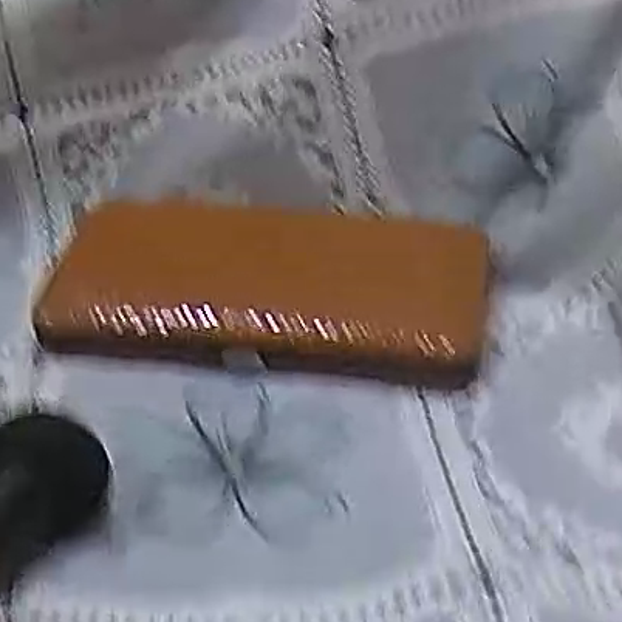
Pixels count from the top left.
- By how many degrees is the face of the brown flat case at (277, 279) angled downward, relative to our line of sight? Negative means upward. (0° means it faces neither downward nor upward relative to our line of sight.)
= -50
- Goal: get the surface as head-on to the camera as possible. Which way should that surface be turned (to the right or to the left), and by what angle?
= Turn it 5° right
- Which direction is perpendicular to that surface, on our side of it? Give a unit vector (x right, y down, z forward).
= (-0.03, -0.75, -0.66)
